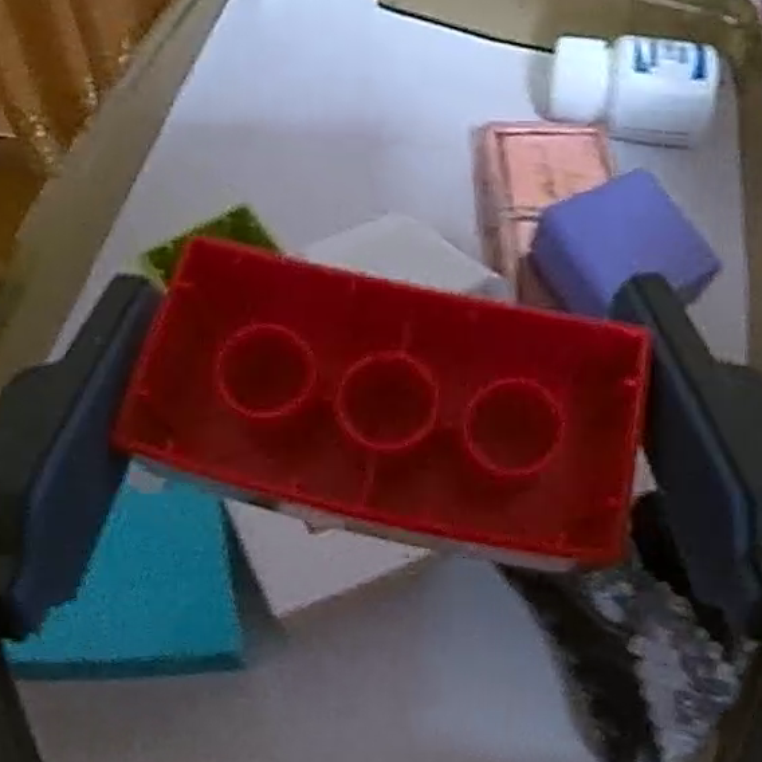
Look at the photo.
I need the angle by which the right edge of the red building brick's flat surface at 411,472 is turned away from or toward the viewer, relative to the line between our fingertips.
2° toward.
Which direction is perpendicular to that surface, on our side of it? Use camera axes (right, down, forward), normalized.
x=-0.02, y=-0.19, z=-0.98
